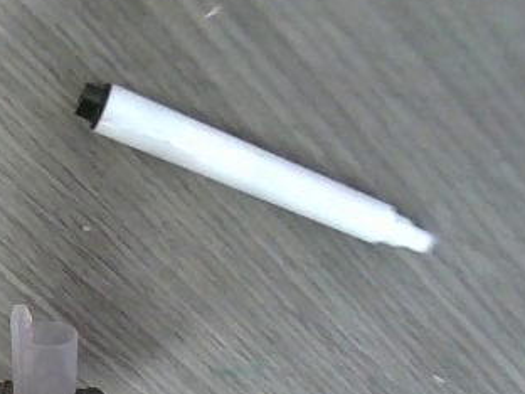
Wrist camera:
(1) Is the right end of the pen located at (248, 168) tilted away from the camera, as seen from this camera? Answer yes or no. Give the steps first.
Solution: Ends: right (431, 247); left (80, 97)
Axis, left to right (right, down, forward): [0.84, 0.38, 0.38]
Result: Yes
